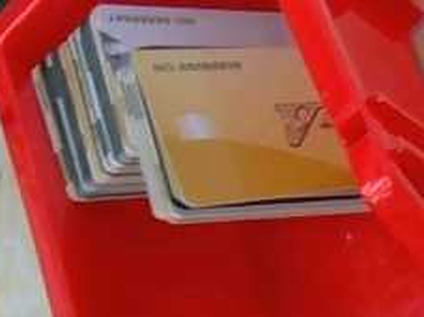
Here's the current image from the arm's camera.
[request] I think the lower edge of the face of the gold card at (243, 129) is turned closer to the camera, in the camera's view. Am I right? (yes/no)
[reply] yes
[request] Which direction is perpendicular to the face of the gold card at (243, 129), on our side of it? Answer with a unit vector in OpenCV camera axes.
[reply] (0.05, -0.60, -0.80)
